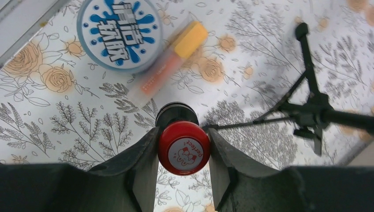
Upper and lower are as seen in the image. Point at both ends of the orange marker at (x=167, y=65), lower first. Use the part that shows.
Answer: (x=132, y=102) and (x=203, y=26)
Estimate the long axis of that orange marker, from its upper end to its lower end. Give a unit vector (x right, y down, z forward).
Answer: x=-0.67, y=0.74, z=-0.05
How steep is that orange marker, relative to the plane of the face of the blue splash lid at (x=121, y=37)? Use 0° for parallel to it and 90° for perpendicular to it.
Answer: 0 deg
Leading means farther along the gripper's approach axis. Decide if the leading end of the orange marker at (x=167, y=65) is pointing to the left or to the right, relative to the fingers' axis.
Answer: Right
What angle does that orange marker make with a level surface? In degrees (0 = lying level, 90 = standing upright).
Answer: 0 deg
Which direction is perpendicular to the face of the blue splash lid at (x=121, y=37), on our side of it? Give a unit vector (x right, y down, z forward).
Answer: x=0.20, y=0.11, z=-0.97
